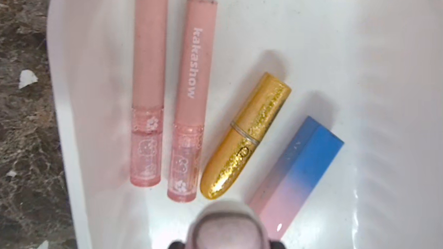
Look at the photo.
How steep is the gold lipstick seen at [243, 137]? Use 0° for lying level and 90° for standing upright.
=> 1°.
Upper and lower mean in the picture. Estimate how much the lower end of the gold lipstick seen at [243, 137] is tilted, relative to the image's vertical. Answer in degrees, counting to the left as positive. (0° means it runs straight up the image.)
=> 30
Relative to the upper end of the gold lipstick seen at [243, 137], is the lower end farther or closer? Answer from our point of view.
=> Farther.
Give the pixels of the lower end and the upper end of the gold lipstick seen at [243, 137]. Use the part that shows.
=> [208, 198] and [277, 78]
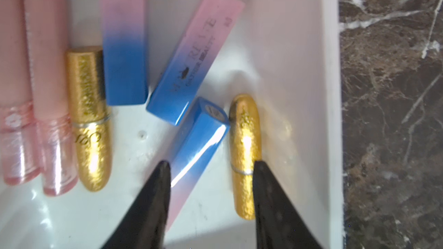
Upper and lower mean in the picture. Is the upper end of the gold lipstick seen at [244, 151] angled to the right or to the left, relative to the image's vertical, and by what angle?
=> 2° to the right.
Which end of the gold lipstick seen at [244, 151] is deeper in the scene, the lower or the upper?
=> The lower end.
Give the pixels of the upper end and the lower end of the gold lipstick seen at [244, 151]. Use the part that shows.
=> [246, 94] and [241, 219]
